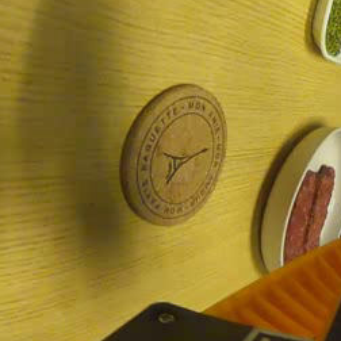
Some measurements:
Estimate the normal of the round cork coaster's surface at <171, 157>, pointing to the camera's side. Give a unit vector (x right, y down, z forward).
(0.79, 0.24, -0.56)
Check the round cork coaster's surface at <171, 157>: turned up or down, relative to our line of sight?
Down
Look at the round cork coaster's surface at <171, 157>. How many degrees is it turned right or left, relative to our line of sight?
Right by 54 degrees
